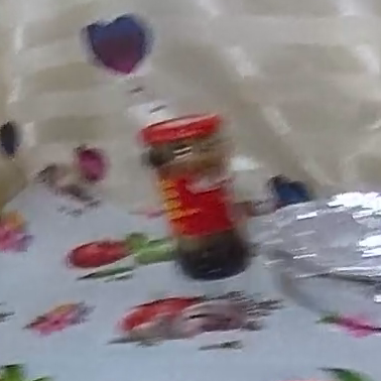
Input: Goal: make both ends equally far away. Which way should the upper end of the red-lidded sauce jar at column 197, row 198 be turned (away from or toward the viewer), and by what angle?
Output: turn it away from the viewer by 17°
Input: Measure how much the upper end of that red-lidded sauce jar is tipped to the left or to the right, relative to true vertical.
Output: 0°
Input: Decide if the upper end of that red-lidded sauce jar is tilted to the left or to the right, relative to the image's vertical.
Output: left
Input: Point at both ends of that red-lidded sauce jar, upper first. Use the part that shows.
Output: column 175, row 118 and column 217, row 279
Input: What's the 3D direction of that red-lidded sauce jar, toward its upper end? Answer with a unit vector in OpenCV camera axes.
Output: x=-0.22, y=-0.94, z=-0.27
